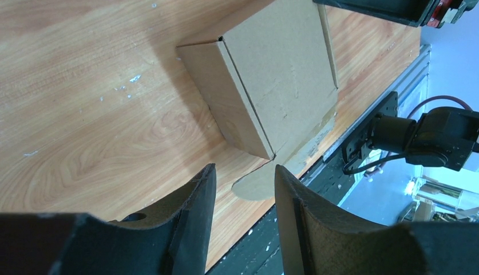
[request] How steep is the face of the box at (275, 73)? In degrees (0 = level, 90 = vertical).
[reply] 2 deg
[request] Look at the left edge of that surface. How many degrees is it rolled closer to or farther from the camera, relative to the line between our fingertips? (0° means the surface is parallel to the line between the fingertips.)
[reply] closer by 38 deg
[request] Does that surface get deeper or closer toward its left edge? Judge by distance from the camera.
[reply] closer
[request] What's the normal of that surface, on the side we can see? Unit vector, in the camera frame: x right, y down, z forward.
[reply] (0.60, 0.18, -0.78)
